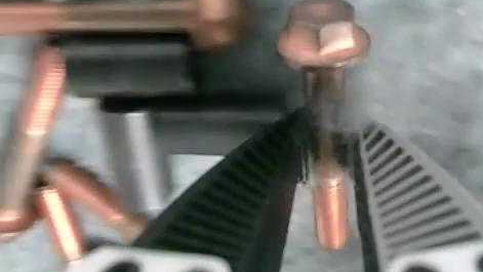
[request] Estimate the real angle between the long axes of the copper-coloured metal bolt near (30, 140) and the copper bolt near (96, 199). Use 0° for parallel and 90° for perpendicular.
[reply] 69°
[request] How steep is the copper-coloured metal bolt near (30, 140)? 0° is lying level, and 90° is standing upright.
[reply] 2°
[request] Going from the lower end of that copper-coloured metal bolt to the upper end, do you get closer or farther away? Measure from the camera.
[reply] closer
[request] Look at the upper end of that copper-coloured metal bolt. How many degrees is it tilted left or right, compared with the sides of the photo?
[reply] 14° right
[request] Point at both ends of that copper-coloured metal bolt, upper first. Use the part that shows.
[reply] (54, 47) and (6, 240)
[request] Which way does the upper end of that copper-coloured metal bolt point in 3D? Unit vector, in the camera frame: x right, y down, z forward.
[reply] (0.34, -0.76, -0.55)
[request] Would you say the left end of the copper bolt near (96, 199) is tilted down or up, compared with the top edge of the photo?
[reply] up
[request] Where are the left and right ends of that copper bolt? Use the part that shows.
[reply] (50, 164) and (140, 233)
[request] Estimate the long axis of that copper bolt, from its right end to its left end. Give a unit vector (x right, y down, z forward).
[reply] (-0.73, -0.65, -0.20)
